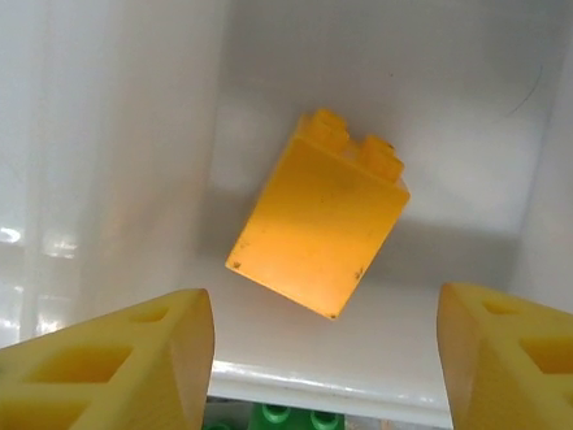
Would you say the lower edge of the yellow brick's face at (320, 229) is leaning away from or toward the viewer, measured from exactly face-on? Away
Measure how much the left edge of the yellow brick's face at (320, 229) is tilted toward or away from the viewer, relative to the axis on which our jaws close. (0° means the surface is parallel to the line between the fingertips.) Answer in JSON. {"direction": "away", "degrees": 1}
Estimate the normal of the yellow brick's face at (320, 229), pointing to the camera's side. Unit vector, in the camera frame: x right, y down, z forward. x=-0.07, y=0.36, z=-0.93
